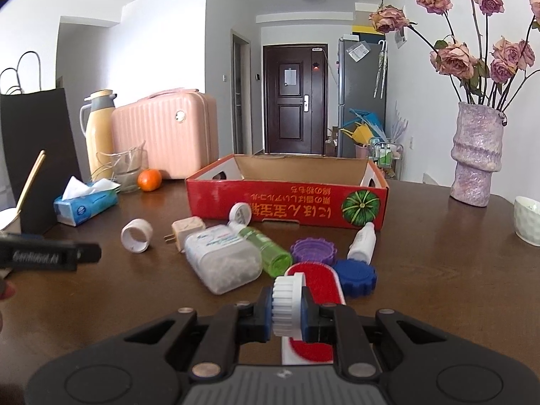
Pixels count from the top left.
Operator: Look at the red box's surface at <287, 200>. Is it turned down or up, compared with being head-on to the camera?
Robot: Down
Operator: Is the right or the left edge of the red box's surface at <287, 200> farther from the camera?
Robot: Left
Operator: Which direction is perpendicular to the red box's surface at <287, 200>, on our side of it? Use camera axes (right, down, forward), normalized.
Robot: x=-0.22, y=0.39, z=-0.90
